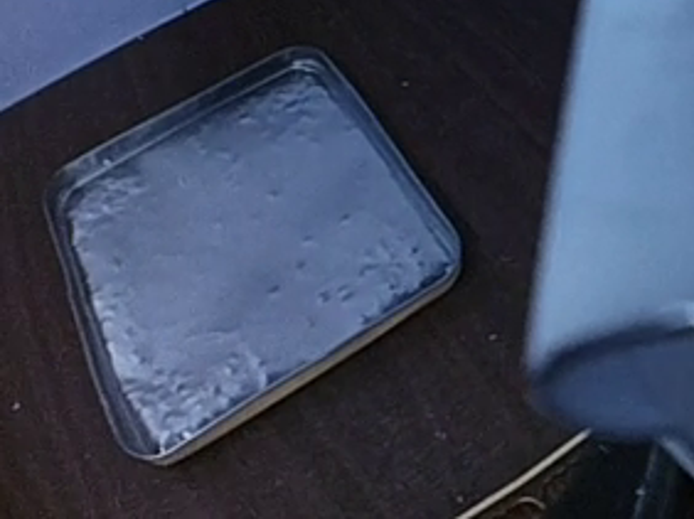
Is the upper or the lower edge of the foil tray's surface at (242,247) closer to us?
the lower edge

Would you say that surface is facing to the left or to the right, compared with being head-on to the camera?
to the left

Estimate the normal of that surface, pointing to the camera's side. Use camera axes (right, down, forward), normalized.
(-0.30, -0.52, -0.80)

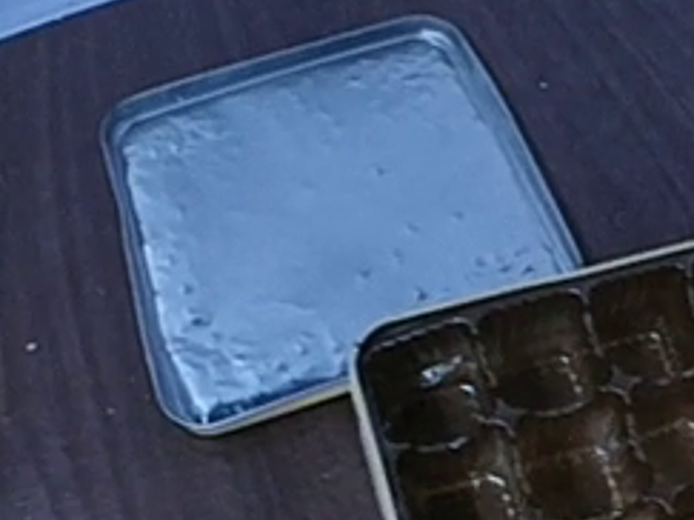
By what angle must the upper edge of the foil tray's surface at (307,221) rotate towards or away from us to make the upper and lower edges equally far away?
turn it towards us by 35°

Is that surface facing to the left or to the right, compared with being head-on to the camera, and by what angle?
to the left by 8°

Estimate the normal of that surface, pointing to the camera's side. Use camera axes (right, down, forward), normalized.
(-0.08, -0.53, -0.84)

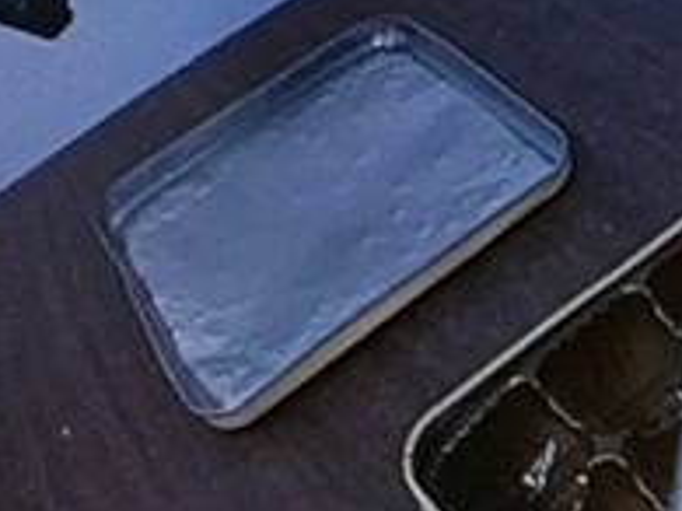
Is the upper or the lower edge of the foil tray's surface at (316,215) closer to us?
the lower edge

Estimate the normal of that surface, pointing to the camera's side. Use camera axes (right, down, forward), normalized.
(-0.41, -0.69, -0.59)

